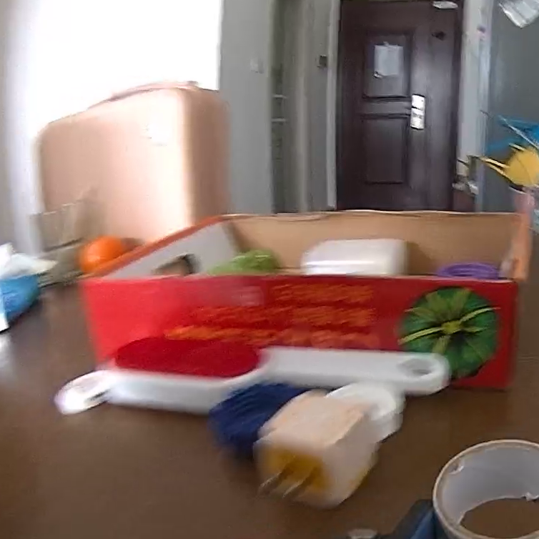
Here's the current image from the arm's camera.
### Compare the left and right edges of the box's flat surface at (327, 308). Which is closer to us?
the right edge

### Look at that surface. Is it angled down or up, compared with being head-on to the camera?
down

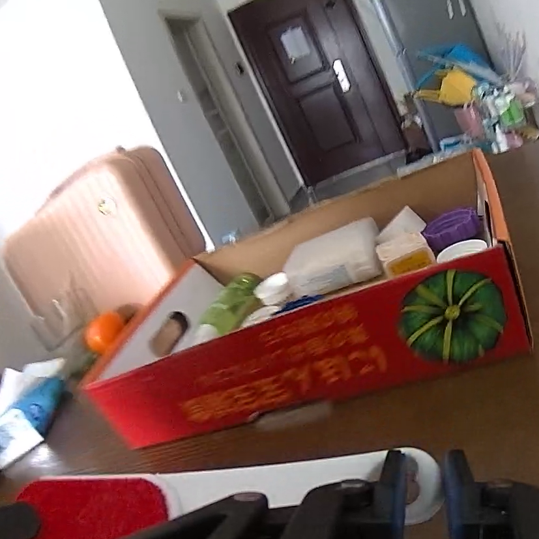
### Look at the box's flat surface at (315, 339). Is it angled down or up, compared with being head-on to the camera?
down

